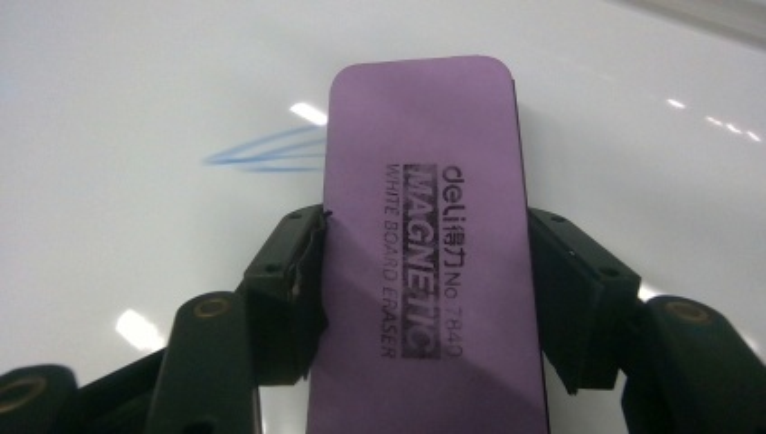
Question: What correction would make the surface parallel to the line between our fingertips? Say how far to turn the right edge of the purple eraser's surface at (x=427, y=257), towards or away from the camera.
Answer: turn it away from the camera by 7°

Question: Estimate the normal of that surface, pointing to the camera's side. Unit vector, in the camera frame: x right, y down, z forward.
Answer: [-0.11, -0.23, -0.97]

